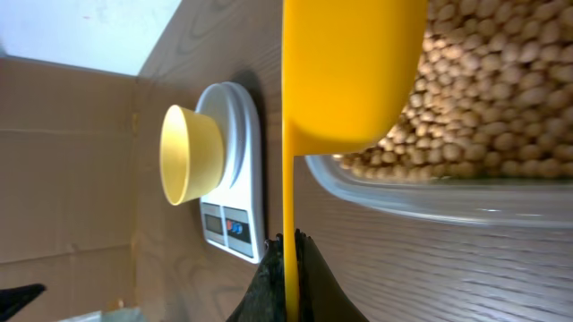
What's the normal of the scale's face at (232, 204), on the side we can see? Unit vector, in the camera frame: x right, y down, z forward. (-0.79, 0.11, -0.61)
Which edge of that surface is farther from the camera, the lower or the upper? The lower edge
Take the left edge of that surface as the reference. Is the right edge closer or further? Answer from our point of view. Closer
